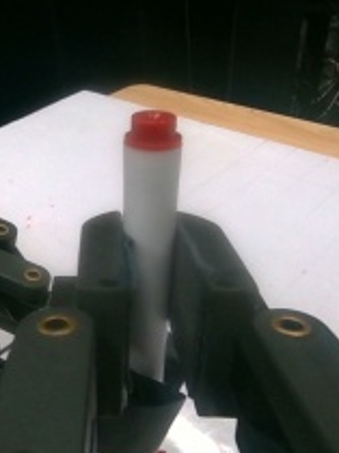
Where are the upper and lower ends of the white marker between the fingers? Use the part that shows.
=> (152, 111) and (151, 380)
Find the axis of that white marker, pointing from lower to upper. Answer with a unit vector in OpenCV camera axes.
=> (0.01, -0.97, -0.23)
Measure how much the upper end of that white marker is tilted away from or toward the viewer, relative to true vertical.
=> away by 22 deg
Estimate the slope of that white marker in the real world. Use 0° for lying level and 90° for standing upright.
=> 67 deg
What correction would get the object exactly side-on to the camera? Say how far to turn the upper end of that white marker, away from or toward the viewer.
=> turn it away from the viewer by 17 deg
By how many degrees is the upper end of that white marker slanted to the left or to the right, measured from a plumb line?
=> right by 4 deg
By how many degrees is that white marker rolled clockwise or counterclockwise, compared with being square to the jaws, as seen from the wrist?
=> CCW by 2 deg
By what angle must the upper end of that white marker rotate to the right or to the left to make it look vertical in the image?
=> 0 deg
